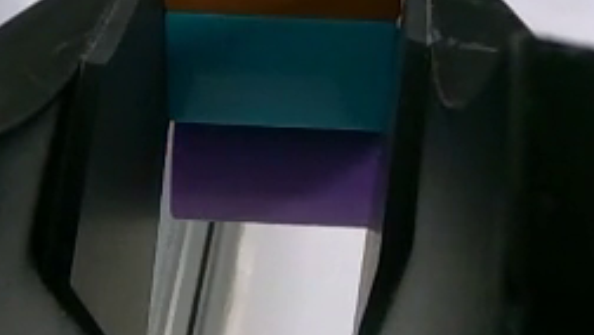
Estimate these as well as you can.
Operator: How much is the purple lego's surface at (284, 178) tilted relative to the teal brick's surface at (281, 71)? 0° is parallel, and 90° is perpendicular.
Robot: 6°
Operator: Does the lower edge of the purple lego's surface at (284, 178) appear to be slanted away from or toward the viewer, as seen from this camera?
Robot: Away
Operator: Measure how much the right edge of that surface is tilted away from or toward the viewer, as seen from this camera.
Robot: Away by 3°
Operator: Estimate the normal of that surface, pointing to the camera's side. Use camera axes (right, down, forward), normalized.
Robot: (0.06, 0.59, -0.81)
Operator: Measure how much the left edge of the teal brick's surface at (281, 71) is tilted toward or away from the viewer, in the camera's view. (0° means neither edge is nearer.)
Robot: Toward by 1°
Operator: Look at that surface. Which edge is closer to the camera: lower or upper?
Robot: Upper
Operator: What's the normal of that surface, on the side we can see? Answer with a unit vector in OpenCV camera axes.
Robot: (0.02, 0.67, -0.74)
